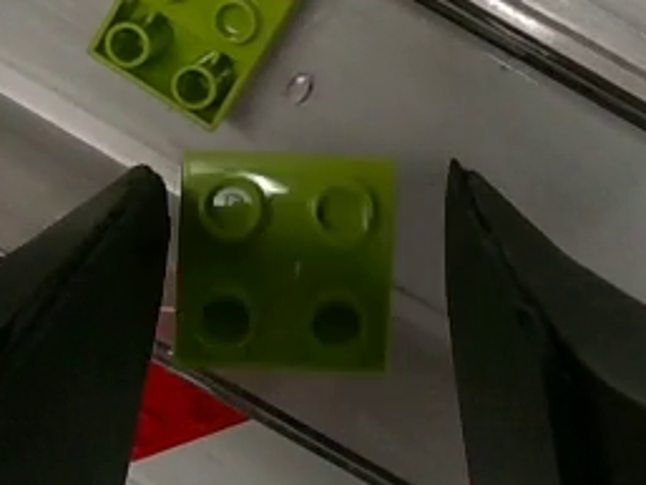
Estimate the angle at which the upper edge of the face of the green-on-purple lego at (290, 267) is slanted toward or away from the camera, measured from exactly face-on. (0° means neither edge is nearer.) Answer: toward the camera by 20 degrees
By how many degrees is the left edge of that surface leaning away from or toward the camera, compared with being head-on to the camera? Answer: away from the camera by 3 degrees
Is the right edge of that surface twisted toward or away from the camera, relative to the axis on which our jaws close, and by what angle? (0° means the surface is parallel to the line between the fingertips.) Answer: away from the camera by 1 degree
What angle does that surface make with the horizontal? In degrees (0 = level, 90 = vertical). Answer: 7 degrees
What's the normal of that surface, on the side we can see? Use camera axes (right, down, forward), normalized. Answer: [-0.01, 0.32, -0.95]
